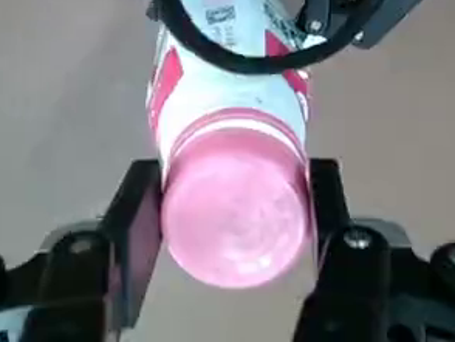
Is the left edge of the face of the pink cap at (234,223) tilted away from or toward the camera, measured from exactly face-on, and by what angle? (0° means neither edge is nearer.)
away by 2°
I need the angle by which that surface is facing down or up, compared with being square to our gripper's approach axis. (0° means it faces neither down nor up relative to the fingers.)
up by 7°
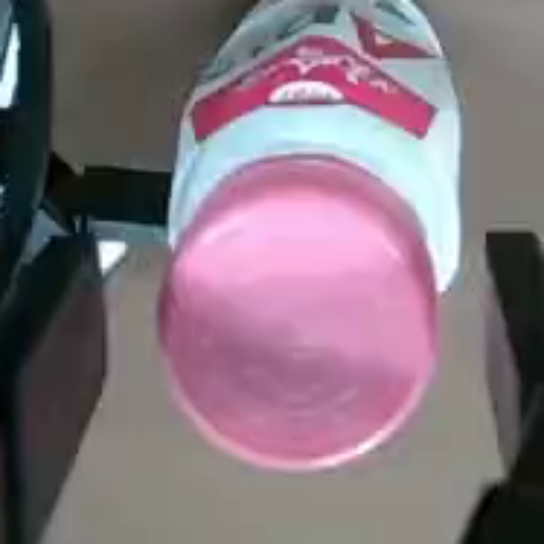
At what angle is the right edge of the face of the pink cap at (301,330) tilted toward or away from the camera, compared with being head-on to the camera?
toward by 4°
